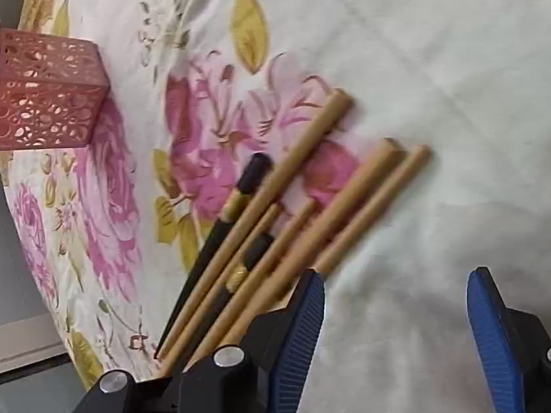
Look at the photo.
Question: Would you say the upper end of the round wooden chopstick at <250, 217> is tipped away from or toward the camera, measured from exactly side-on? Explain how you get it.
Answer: Ends: upper <346, 93>; lower <164, 345>
Axis, lower to upper (right, down, forward): [0.51, -0.66, -0.55]
Result: toward the camera

